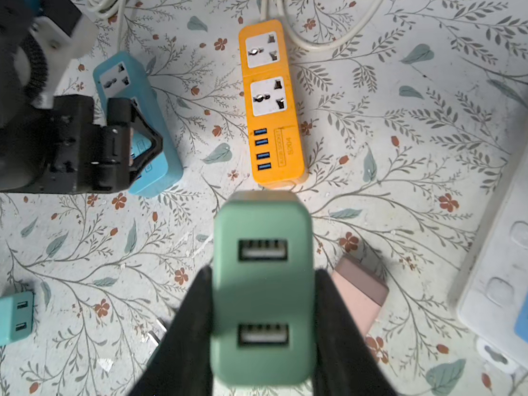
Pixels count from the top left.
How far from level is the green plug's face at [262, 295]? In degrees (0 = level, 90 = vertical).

15°.

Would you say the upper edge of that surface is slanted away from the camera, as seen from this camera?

No.

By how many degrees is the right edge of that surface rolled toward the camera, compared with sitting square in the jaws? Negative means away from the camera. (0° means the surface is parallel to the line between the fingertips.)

2

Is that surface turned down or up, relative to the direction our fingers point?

Up.

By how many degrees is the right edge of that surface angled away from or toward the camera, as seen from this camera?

Toward by 2°.

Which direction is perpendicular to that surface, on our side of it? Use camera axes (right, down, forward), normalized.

(-0.03, 0.07, -1.00)

